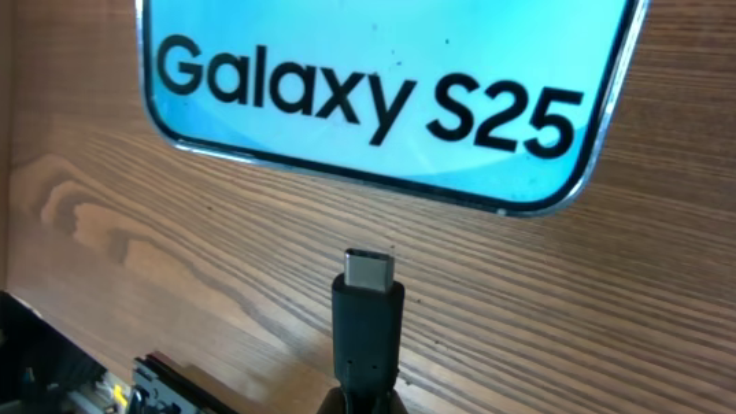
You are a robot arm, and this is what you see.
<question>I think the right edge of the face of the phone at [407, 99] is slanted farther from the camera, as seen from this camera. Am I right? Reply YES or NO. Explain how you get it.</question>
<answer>Normal (right, down, forward): x=-0.26, y=0.21, z=-0.94
Result: NO</answer>
